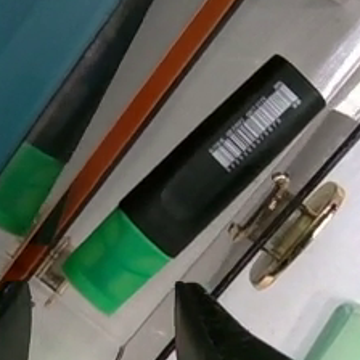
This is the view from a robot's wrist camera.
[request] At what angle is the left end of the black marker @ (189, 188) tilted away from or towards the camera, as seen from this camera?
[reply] 6° away from the camera
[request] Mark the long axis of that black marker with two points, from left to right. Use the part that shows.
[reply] (82, 294) and (303, 76)
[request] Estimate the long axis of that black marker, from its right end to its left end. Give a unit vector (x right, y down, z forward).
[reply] (-0.70, 0.70, 0.10)
